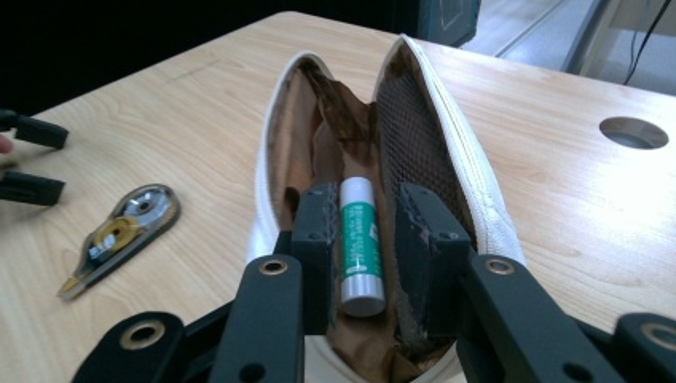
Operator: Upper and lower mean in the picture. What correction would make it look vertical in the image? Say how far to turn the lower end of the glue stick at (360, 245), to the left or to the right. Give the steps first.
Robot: Ends: lower (364, 316); upper (355, 177)
Result: Turn it 4° left.
